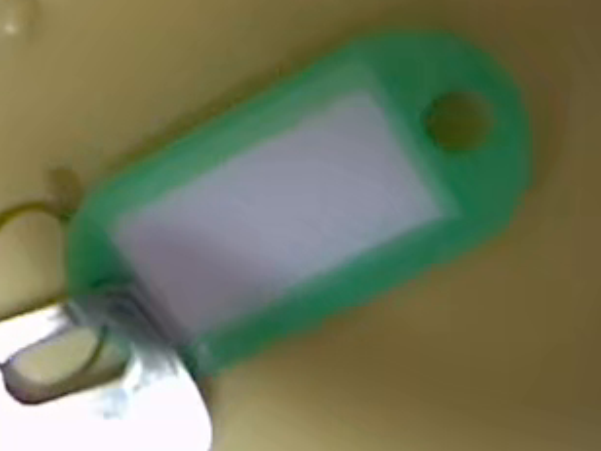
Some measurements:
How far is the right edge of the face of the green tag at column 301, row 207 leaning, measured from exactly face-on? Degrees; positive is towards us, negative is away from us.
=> -2
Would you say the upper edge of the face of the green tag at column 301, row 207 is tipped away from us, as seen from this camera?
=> no
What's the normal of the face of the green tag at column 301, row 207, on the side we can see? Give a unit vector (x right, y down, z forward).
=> (0.04, 0.25, -0.97)
